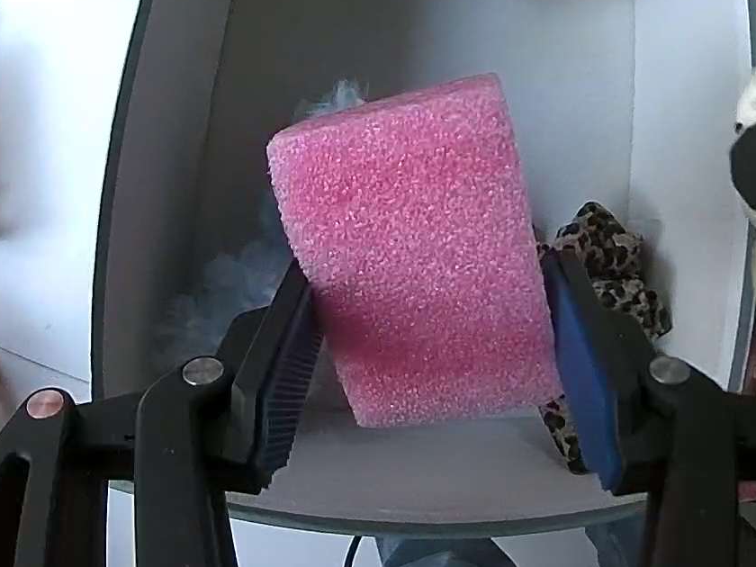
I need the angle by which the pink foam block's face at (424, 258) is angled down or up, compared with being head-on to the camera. 23 deg down
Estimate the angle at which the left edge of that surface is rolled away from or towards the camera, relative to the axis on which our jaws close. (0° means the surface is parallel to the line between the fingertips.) 3 deg away
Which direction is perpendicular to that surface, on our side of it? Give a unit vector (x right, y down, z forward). (-0.14, 0.43, -0.89)
